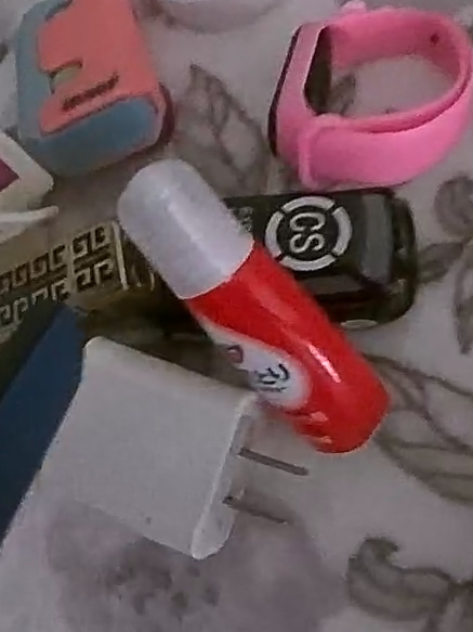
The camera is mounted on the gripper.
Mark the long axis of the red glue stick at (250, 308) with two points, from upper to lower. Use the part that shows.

(139, 170) and (366, 441)

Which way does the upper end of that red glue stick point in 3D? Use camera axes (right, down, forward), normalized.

[-0.61, -0.73, -0.30]

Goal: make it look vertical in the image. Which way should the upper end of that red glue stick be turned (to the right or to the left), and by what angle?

turn it 40° right

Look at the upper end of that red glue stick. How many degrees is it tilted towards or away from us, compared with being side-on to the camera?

19° towards

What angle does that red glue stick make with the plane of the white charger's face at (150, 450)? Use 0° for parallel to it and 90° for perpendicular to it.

35°

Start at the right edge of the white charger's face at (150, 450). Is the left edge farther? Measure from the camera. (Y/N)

Y

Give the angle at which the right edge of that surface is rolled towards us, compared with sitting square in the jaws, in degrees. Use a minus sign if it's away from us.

9

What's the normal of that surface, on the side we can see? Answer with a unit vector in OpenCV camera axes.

[-0.25, -0.18, -0.95]

